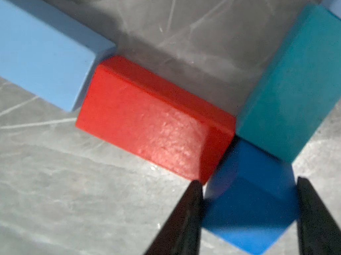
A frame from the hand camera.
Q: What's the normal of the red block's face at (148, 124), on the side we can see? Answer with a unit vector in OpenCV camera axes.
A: (-0.23, 0.49, -0.84)
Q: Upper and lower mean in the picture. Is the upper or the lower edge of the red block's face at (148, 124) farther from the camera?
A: Lower.
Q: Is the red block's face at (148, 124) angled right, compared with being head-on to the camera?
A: No.
